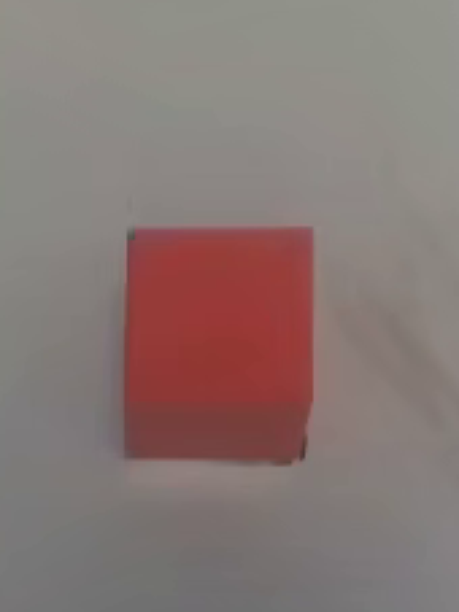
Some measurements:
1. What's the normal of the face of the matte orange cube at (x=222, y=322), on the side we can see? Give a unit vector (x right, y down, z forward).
x=0.00, y=-0.35, z=-0.94
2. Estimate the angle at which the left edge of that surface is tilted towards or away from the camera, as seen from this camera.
0 deg
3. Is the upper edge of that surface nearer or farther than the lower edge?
Farther
